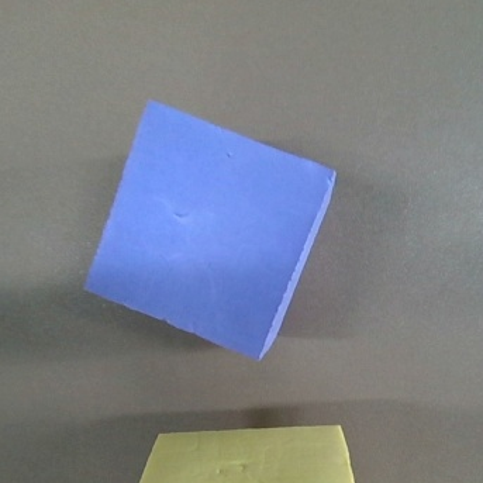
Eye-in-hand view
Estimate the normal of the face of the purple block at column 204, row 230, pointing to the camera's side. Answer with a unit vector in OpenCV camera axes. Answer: [-0.13, -0.04, -0.99]
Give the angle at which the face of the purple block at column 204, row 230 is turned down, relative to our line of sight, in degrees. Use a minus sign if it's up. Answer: -4
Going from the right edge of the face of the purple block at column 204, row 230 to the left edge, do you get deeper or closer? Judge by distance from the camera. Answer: Deeper
